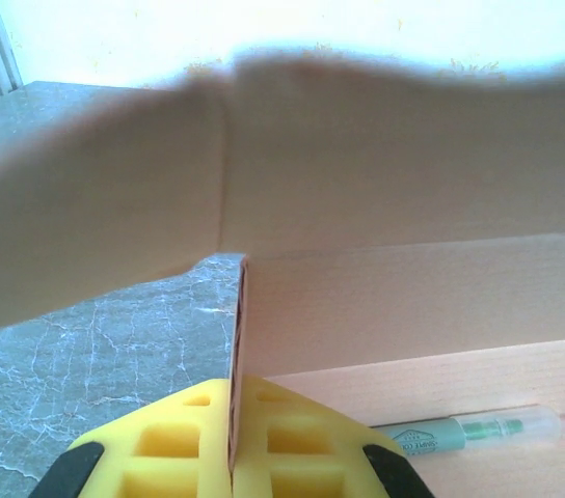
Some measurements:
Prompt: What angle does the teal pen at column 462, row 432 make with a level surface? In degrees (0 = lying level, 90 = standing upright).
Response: 1 deg

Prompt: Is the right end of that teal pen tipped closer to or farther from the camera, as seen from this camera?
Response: farther

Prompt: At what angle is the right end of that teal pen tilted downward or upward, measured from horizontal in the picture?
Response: 7 deg up

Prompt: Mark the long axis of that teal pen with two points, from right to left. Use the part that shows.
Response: column 563, row 421 and column 377, row 443

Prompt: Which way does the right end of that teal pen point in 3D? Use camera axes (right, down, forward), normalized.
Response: x=0.97, y=-0.07, z=0.21

